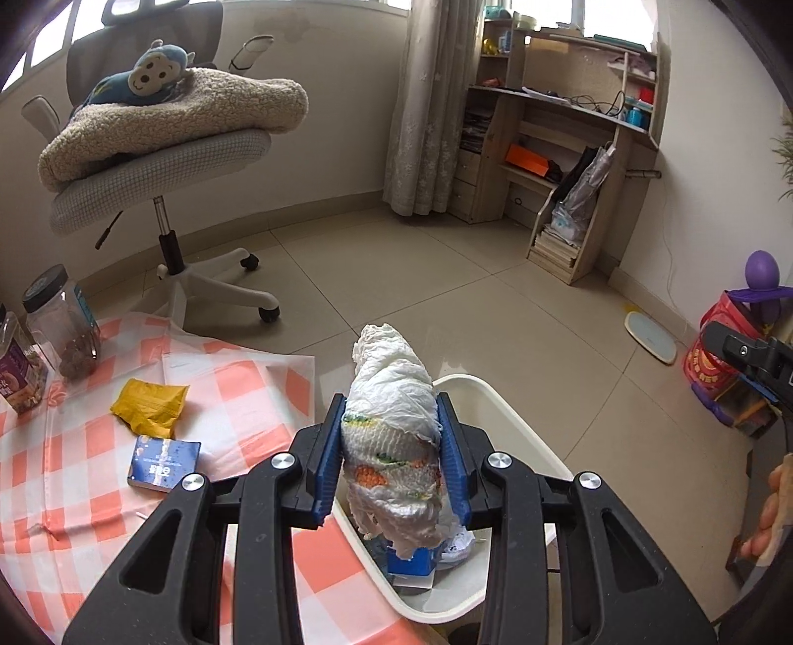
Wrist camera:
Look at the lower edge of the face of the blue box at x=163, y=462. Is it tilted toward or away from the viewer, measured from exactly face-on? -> toward
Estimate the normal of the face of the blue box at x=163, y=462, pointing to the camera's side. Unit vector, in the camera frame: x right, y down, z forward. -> (0.01, -0.76, -0.65)
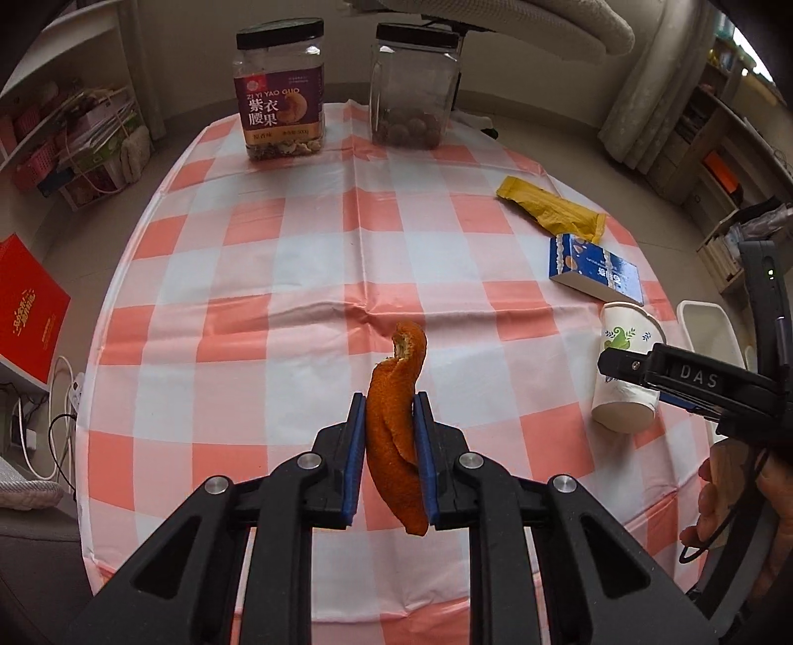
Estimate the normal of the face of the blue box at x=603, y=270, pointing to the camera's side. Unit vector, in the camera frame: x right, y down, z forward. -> (0.02, -0.51, -0.86)
